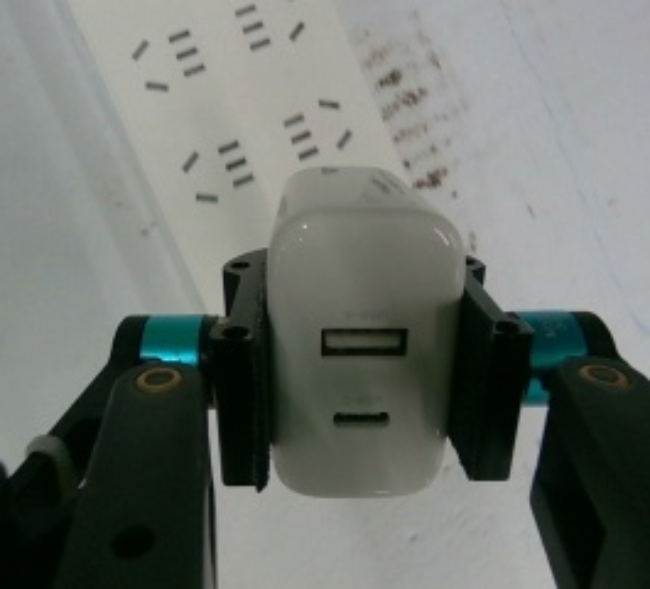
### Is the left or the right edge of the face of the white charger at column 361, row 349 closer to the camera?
left

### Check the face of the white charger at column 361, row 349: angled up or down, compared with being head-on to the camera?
down

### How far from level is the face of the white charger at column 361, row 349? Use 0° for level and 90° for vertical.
17°

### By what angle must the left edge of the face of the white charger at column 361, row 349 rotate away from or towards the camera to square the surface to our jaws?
turn it away from the camera by 1°

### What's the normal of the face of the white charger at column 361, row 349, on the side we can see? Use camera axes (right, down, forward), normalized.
x=0.07, y=0.28, z=-0.96

